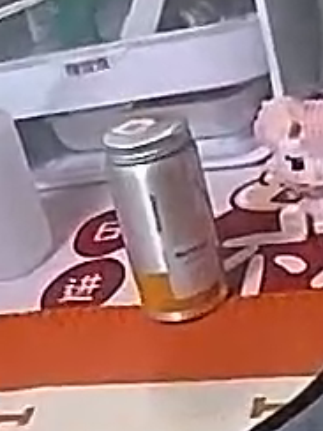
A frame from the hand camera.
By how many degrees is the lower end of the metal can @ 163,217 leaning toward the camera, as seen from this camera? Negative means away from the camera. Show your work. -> Ends: lower 187,318; upper 139,116
Axis, upper to lower (right, down, forward): x=0.23, y=0.91, z=0.35
Result: -21
